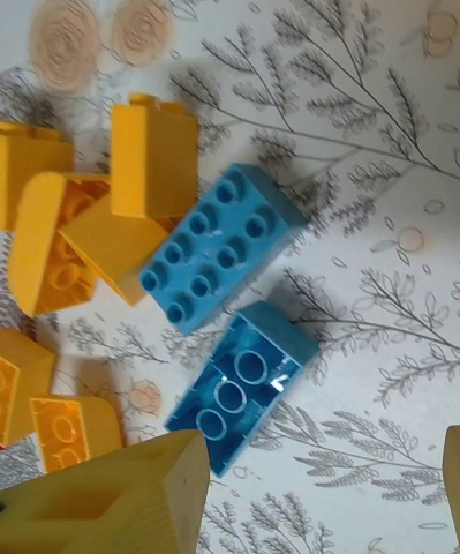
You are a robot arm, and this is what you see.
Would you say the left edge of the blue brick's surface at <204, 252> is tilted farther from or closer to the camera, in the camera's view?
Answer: Farther
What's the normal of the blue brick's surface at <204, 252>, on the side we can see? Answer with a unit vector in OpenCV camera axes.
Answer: (-0.51, 0.17, -0.84)
